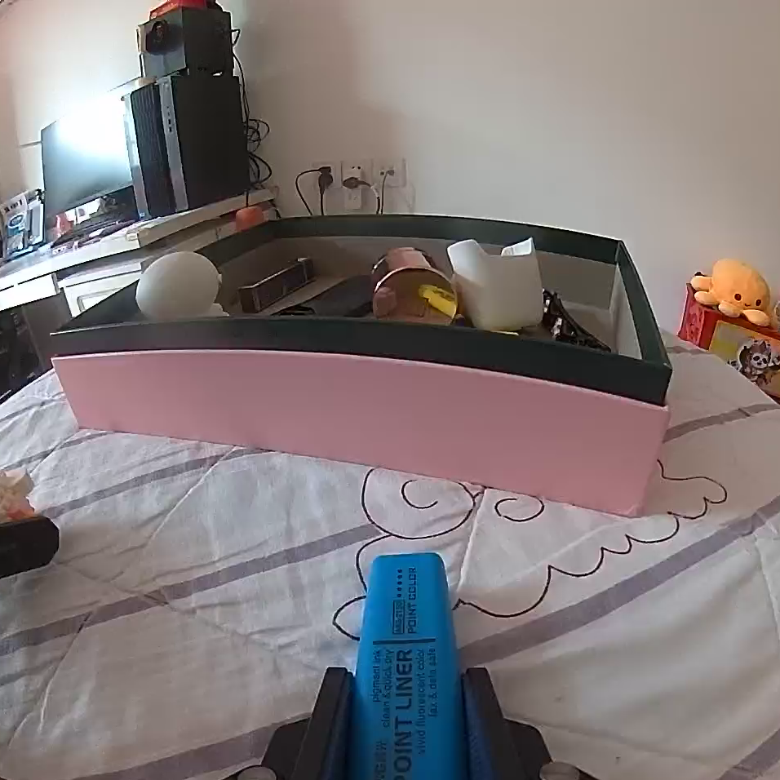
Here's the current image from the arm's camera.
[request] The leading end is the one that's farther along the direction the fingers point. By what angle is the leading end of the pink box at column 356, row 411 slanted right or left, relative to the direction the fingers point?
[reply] 74° left
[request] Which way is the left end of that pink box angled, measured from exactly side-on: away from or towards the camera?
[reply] away
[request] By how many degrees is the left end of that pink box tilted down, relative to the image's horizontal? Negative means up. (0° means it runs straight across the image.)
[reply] -7
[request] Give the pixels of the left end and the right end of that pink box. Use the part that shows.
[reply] column 50, row 390 and column 659, row 470
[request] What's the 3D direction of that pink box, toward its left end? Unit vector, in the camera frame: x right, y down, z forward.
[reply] x=-0.94, y=-0.13, z=0.31
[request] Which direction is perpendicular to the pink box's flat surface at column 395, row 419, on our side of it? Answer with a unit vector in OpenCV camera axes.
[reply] x=-0.33, y=0.42, z=-0.84
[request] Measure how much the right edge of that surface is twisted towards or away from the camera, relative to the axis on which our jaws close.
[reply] 18° towards
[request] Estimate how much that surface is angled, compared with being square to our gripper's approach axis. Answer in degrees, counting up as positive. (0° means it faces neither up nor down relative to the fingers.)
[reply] -31
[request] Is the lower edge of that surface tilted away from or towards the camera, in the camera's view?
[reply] away
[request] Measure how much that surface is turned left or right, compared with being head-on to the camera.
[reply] 21° left
